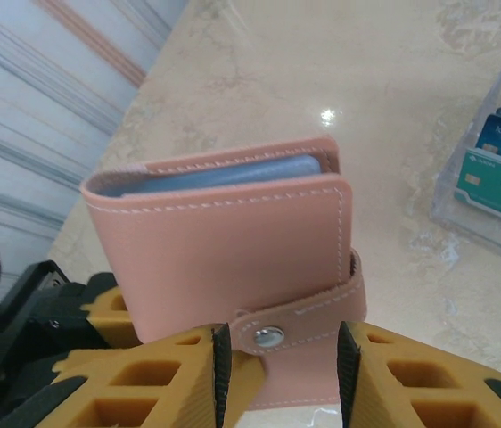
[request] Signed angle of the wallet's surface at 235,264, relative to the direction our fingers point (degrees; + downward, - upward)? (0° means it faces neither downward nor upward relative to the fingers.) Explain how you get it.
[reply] Normal (right, down, forward): [-0.04, 0.54, -0.84]
Fingers: [0.09, -0.46, 0.89]
Result: 5
